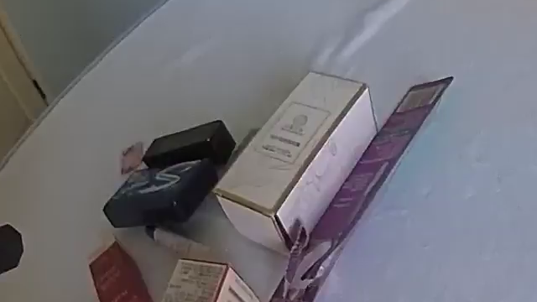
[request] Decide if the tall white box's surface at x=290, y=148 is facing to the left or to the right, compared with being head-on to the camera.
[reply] left
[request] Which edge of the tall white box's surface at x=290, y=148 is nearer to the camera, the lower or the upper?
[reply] lower
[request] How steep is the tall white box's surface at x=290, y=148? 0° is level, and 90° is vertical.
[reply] 7 degrees
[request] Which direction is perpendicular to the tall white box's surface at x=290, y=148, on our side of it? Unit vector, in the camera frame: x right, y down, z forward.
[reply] [-0.32, -0.64, -0.70]
